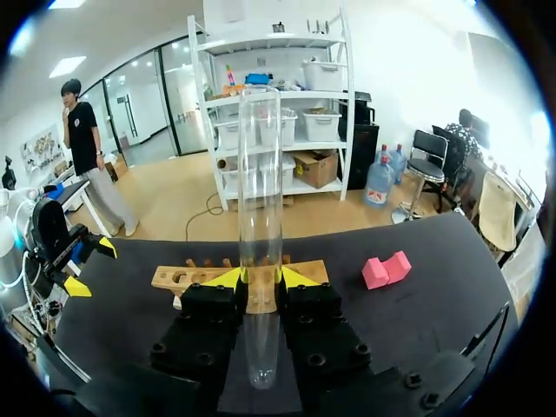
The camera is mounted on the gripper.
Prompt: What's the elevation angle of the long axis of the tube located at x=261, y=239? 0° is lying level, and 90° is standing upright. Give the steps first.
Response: Ends: lower x=265, y=388; upper x=260, y=86
Axis, upper to lower (right, down, forward): [0.02, 1.00, -0.04]
Up: [-0.04, -0.78, -0.62]
Result: 50°

